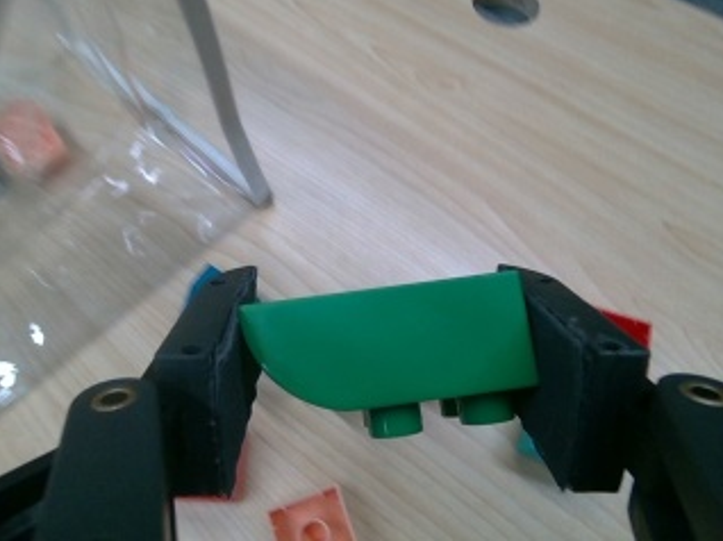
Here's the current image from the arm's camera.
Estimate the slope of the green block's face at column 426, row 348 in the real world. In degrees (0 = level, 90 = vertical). 21 degrees
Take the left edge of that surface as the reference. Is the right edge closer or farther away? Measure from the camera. farther away
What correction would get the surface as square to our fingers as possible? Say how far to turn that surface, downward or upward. turn it down by 22 degrees
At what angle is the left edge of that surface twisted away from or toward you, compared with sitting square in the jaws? toward by 1 degree
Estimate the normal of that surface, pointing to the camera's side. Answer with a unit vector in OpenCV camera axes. (0.08, -0.09, -0.99)
